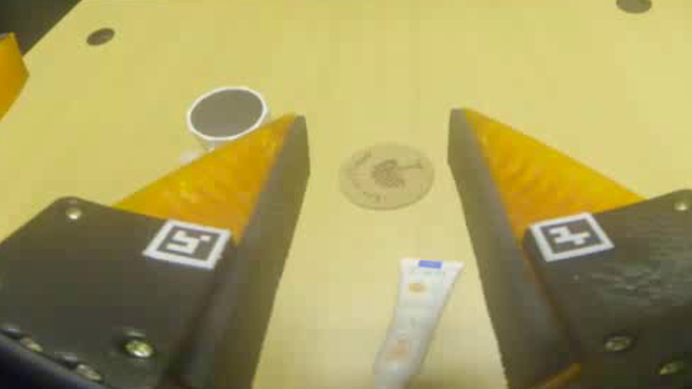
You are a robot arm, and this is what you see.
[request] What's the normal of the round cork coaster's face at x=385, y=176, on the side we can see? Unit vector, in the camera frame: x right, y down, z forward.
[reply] x=-0.17, y=-0.51, z=-0.84
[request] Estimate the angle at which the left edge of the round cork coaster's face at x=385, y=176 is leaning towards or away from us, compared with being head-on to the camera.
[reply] Away from us by 8 degrees
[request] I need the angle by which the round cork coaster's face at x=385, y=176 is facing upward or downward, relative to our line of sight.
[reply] Upward by 33 degrees
